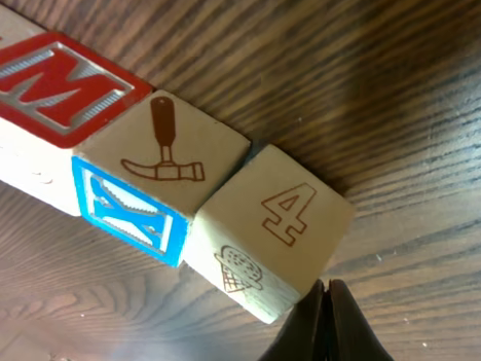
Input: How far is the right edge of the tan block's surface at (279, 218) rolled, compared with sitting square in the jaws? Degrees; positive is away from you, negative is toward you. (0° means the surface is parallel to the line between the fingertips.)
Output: 20
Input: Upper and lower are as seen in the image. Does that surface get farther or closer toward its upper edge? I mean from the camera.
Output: farther
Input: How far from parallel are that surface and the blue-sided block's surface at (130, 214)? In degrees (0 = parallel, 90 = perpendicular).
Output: 76 degrees
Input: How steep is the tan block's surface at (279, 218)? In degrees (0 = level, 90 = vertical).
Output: 78 degrees
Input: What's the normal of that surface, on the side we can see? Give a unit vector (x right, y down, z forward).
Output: [0.12, -0.43, -0.89]
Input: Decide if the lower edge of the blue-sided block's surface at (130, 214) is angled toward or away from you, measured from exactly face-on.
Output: away
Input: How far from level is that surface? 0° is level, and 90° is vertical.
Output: 2 degrees
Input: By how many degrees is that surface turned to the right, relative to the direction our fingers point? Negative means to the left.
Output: -17
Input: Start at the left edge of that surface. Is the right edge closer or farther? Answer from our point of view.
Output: closer
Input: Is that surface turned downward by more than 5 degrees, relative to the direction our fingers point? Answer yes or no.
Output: yes
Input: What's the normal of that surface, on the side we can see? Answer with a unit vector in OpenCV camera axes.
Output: [-0.46, 0.62, -0.63]
